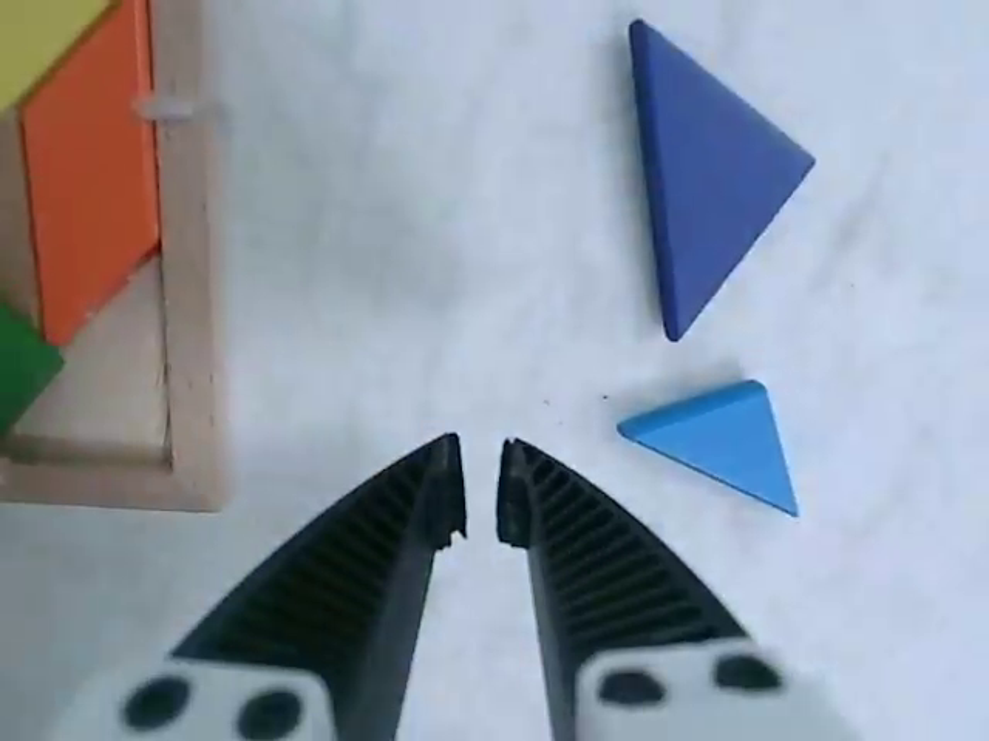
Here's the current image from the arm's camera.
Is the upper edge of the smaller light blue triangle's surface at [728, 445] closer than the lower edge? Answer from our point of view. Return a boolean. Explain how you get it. Normal (right, down, forward): x=0.01, y=0.20, z=-0.98
Result: true
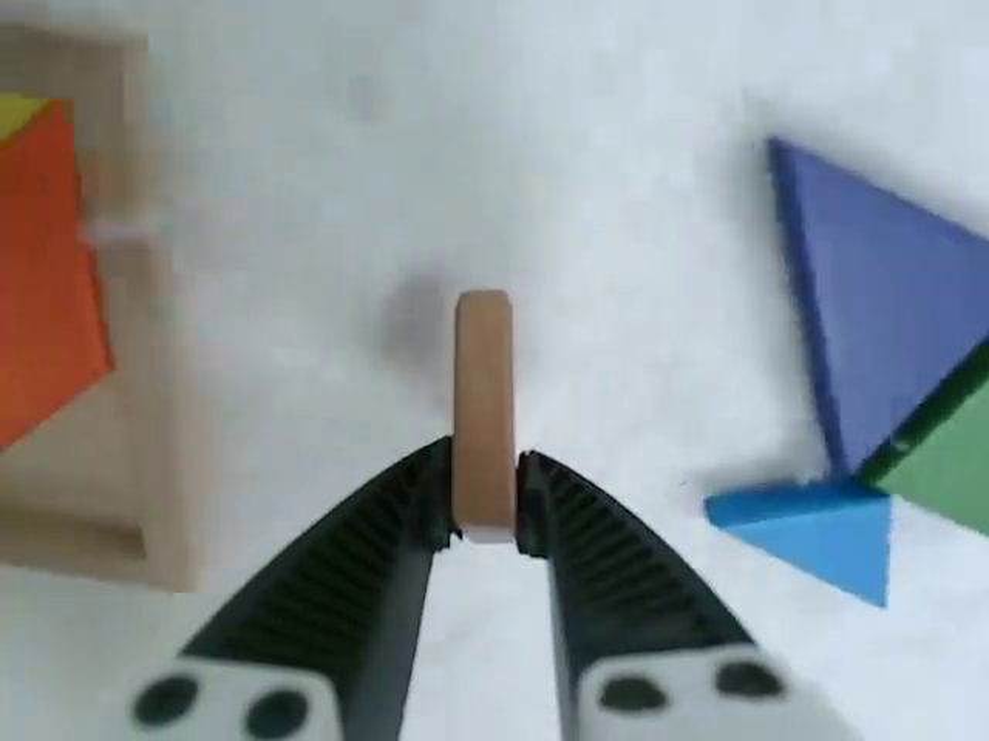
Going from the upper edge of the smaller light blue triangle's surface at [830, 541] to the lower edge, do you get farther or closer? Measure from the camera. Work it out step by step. Normal (right, down, forward): x=-0.03, y=0.53, z=-0.85
Result: farther
